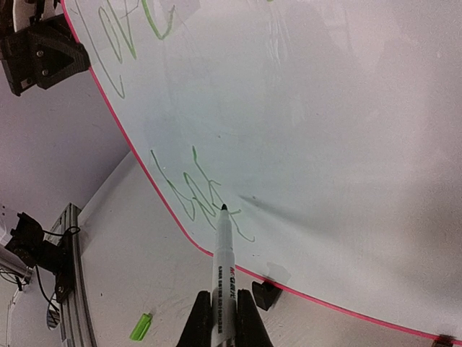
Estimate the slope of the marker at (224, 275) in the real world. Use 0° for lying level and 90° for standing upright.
16 degrees
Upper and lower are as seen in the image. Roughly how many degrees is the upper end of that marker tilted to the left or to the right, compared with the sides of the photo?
0 degrees
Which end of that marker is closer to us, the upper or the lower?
lower
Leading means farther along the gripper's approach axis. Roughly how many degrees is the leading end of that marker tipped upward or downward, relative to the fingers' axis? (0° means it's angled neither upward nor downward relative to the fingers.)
2 degrees up
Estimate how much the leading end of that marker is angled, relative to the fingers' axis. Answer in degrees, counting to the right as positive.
0
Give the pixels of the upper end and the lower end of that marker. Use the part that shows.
(224, 204) and (223, 346)
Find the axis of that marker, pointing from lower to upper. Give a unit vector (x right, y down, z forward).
(-0.02, -0.47, 0.88)
